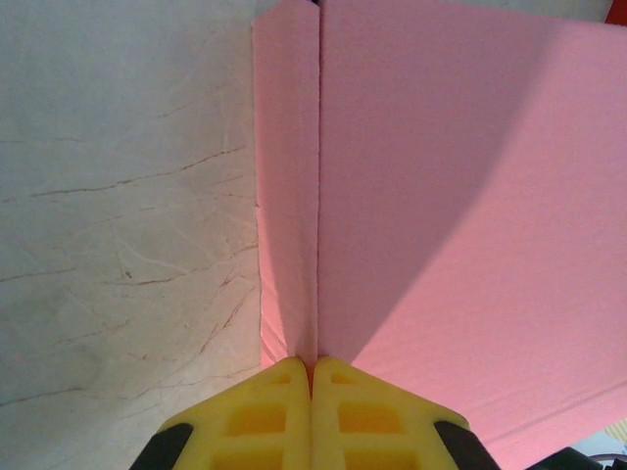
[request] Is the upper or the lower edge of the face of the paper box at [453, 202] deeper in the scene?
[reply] lower
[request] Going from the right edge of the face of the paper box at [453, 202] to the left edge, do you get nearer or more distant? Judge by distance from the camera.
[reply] nearer
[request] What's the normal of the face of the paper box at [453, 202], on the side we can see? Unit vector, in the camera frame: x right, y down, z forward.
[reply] x=0.45, y=0.32, z=-0.83
